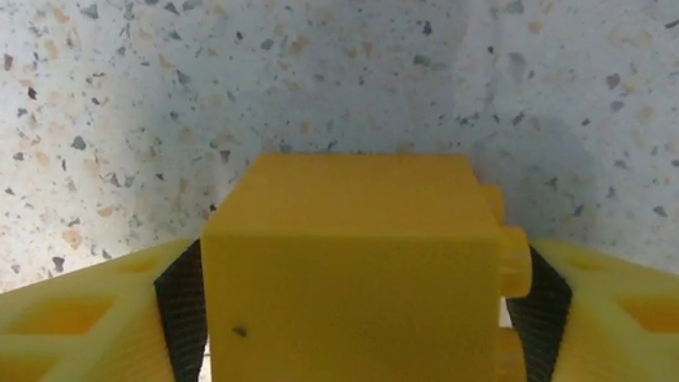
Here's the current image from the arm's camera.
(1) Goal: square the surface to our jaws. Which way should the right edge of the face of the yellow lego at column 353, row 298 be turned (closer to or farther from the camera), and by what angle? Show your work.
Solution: Normal (right, down, forward): (-0.06, 0.36, -0.93)
Line between the fingertips: (1.00, -0.01, -0.04)
Result: turn it 2° farther from the camera
